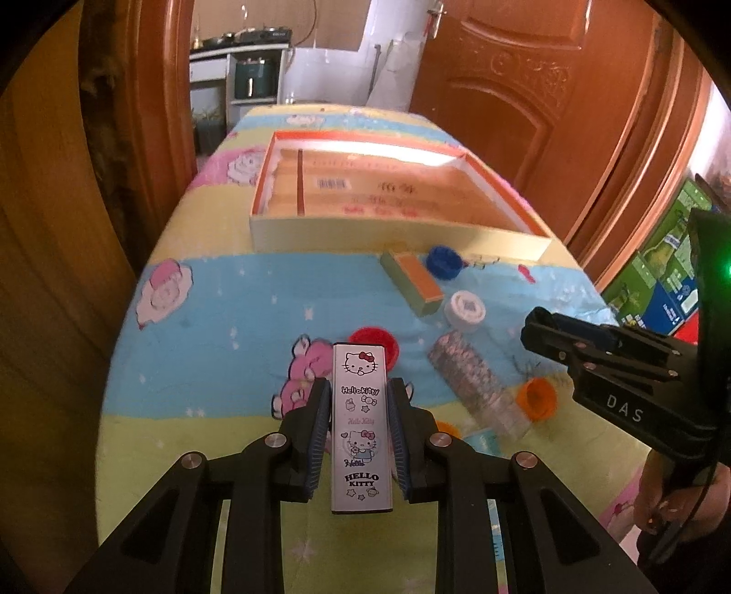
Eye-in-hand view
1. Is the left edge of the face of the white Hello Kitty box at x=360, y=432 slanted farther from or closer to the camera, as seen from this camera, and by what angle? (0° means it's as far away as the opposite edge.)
8 degrees closer.
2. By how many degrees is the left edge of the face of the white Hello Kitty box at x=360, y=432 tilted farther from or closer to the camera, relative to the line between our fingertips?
7 degrees closer.
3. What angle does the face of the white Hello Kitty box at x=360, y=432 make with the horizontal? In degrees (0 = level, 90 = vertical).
6 degrees.
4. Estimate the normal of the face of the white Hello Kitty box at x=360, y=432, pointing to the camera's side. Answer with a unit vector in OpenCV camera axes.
(0.15, -0.57, -0.81)
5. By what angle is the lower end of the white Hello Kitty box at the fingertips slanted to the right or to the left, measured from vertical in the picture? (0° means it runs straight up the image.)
2 degrees right.
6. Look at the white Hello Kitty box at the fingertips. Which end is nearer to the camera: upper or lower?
Lower.
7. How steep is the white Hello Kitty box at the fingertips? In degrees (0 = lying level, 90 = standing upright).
6 degrees.
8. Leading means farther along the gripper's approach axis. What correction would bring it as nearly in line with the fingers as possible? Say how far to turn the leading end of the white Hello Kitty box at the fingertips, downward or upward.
Turn it 43 degrees down.
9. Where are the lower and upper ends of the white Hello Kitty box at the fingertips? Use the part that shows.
x=364, y=512 and x=359, y=343
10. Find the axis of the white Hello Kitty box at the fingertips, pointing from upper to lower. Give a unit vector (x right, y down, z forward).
(0.04, 0.82, -0.57)
